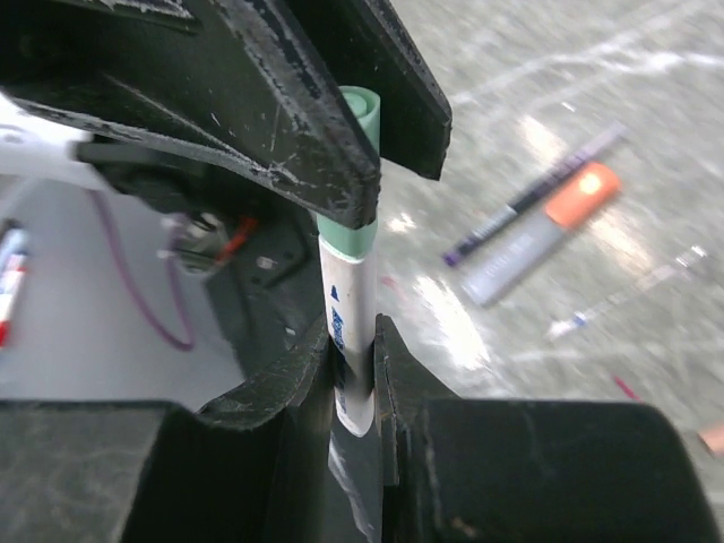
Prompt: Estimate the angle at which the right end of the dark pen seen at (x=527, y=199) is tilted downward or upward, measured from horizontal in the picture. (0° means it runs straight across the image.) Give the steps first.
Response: Ends: right (x=623, y=125); left (x=445, y=262)
Result: upward by 38°

